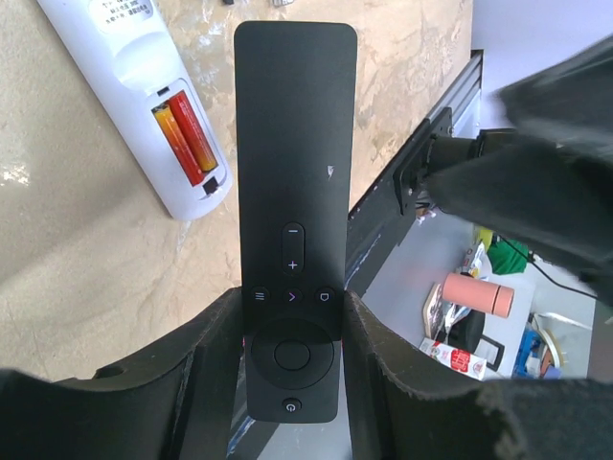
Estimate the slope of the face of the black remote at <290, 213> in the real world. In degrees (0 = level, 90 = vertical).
54°
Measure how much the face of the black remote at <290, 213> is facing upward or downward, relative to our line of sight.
Down by 14°
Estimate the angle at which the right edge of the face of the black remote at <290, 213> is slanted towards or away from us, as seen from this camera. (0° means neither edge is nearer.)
Towards by 3°
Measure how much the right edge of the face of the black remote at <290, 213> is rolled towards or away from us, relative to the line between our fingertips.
Towards by 1°
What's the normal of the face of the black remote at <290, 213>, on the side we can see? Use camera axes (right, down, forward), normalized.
[-0.01, 0.28, -0.96]
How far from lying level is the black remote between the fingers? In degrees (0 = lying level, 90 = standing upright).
0°
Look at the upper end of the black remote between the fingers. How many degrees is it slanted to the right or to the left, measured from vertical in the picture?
Right by 1°
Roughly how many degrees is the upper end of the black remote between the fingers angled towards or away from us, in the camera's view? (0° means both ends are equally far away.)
Towards by 20°
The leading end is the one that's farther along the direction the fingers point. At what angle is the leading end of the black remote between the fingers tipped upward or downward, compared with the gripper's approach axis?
Up by 59°
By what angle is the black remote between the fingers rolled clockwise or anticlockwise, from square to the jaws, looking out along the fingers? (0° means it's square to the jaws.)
Clockwise by 2°
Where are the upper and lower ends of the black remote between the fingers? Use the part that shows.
<296, 22> and <287, 422>
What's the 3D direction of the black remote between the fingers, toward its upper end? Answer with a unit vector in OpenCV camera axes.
[0.03, -0.96, -0.28]
